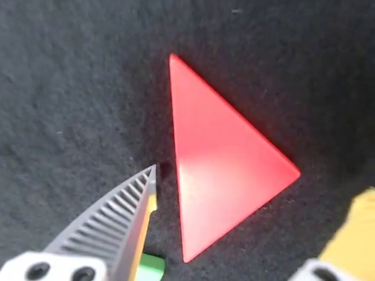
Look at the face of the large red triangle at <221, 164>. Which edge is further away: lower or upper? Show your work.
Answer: Normal (right, down, forward): [-0.02, 0.41, -0.91]
Result: lower
